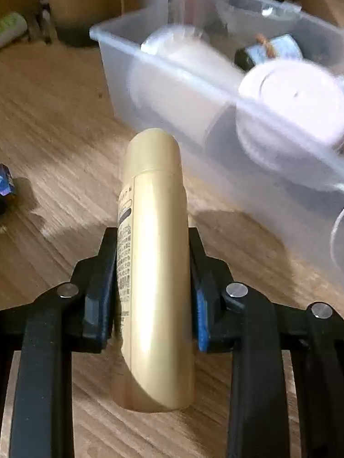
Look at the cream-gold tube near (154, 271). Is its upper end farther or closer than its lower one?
farther

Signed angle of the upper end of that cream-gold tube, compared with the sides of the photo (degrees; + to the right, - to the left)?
-1

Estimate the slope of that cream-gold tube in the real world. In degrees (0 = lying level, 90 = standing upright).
3°

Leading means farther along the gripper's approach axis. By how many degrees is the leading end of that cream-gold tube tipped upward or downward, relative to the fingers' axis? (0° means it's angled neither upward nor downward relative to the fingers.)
upward by 40°

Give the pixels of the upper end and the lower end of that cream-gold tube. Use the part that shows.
(152, 128) and (155, 411)

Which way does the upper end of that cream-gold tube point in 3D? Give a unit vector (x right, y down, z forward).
(-0.04, -0.92, 0.39)

